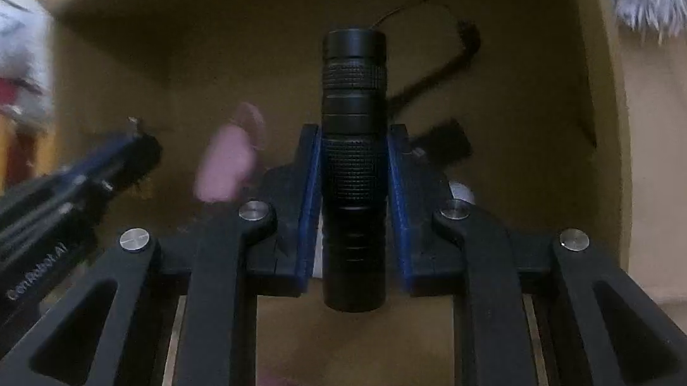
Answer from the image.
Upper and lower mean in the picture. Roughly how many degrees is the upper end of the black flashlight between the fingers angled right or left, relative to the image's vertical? 0°
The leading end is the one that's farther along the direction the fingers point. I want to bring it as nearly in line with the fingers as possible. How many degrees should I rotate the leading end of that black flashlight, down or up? Turn it 63° down
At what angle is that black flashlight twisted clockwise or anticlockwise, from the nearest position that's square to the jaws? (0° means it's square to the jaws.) 0°
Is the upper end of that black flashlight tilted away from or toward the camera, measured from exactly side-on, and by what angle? 9° toward the camera
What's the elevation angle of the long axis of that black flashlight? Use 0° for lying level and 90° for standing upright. 16°
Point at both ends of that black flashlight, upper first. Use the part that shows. column 355, row 28 and column 354, row 312
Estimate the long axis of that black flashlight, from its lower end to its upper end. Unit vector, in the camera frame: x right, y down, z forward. (0.00, -0.98, -0.19)
